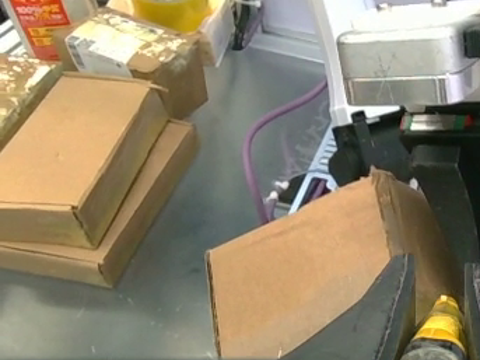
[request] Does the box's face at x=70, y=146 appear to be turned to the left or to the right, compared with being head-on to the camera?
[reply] left
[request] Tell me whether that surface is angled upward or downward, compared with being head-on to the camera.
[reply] up
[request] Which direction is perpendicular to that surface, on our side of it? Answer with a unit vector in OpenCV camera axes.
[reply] [-0.14, -0.69, -0.71]
